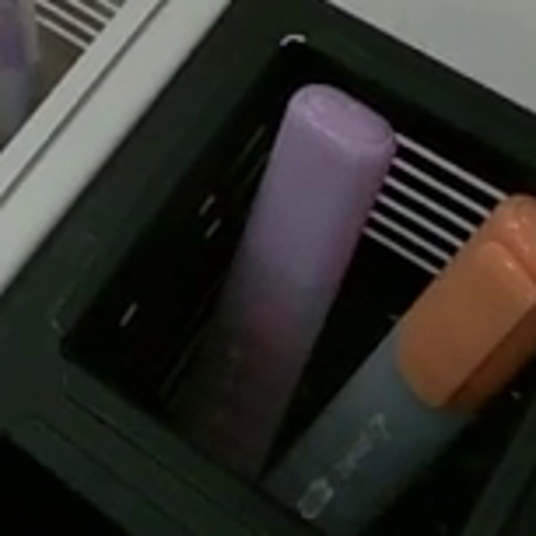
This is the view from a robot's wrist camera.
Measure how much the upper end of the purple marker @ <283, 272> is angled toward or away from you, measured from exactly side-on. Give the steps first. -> Ends: upper <356, 98>; lower <206, 458>
Axis, lower to upper (right, down, forward): (0.29, -0.68, -0.67)
Result: 43° toward
